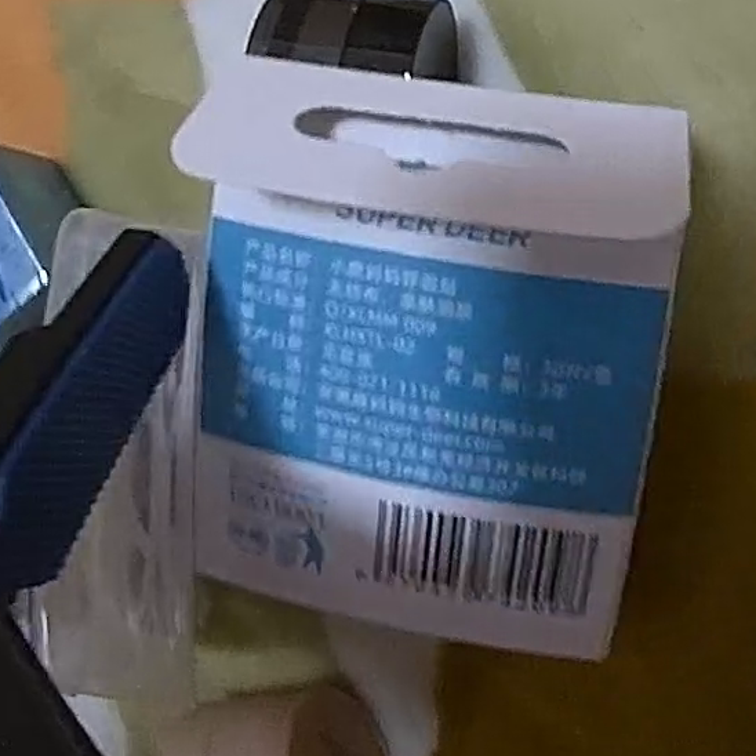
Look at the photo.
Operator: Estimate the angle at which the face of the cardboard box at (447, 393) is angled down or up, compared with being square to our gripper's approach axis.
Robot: 24 degrees up
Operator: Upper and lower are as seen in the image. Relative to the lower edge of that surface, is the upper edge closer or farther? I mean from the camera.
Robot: closer
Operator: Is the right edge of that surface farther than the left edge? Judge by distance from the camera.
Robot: no
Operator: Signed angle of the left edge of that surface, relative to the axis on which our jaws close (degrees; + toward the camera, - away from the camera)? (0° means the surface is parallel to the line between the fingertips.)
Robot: -5
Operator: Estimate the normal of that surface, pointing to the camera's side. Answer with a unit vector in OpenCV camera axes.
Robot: [-0.27, 0.27, -0.93]
